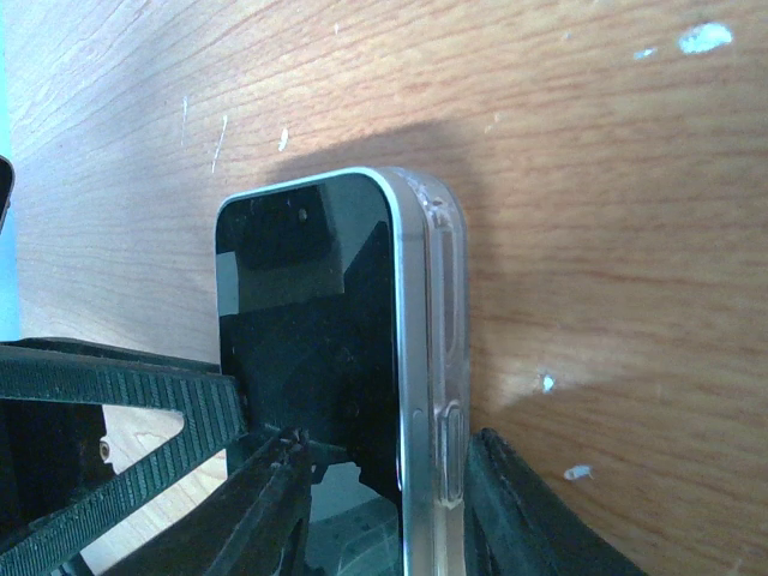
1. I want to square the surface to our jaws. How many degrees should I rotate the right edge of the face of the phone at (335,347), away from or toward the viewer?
Turn it 40 degrees away from the viewer.
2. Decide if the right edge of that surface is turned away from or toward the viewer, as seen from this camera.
Toward.
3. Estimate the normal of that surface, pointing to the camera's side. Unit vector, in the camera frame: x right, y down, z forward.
x=-0.66, y=0.06, z=-0.75
